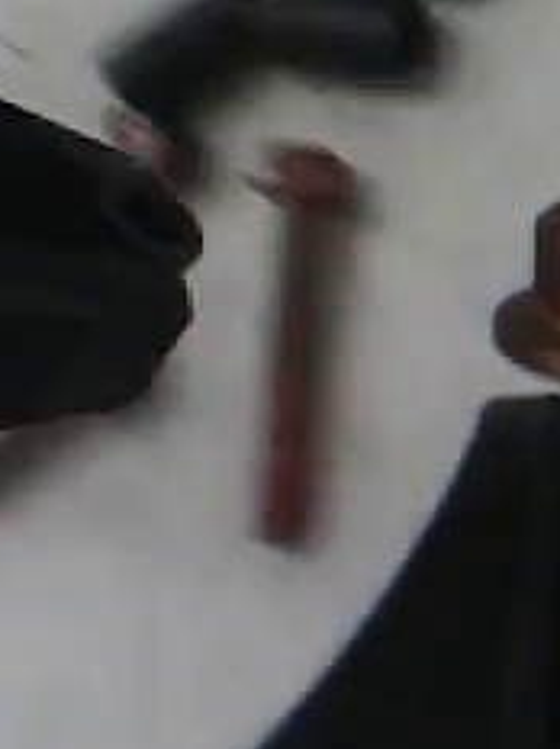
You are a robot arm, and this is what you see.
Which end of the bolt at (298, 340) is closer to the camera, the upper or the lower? Lower
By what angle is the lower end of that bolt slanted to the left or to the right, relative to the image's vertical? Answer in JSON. {"direction": "left", "degrees": 5}
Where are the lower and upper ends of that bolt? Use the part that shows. (280, 544) and (315, 146)
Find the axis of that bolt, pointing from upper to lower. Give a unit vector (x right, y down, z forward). [-0.06, 0.99, -0.13]
